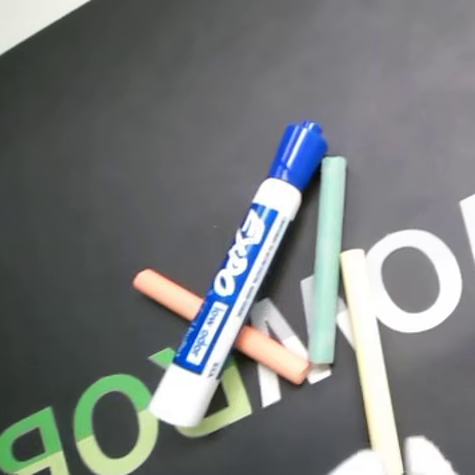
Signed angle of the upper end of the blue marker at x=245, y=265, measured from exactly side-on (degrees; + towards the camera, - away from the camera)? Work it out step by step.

Ends: upper x=313, y=123; lower x=168, y=424
Axis, lower to upper (right, down, forward): x=0.42, y=-0.90, z=0.12
Result: -5

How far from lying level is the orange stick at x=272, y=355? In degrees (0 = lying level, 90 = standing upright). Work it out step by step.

Ends: left x=237, y=333; right x=307, y=377
Axis, right to left (right, down, forward): x=-0.77, y=-0.47, z=0.43
Up: x=-0.44, y=-0.17, z=-0.88
Result: 2°

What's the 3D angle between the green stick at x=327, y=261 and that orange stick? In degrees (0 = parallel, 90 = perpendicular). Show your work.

Ends: upper x=335, y=156; lower x=319, y=370
Axis, lower to upper (right, down, forward): x=0.10, y=-0.98, z=0.14
Other ends: right x=307, y=377; left x=237, y=333
Other axis, left to right: x=0.77, y=0.47, z=-0.43
Result: 63°

